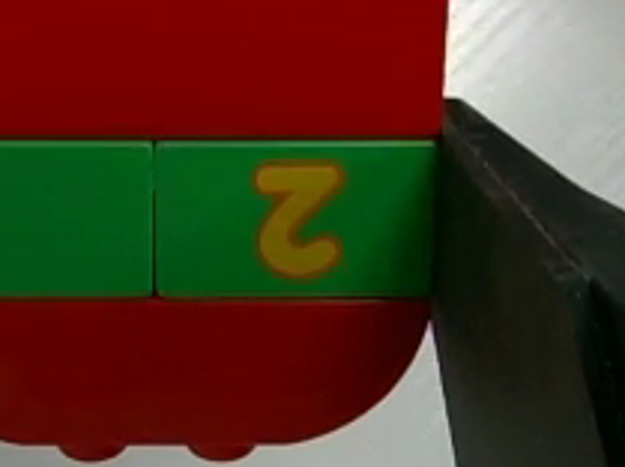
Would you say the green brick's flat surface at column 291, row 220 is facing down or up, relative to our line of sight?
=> down
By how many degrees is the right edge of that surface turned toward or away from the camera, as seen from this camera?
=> away by 7°
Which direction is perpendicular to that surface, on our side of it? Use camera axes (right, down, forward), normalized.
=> x=0.12, y=0.42, z=-0.90
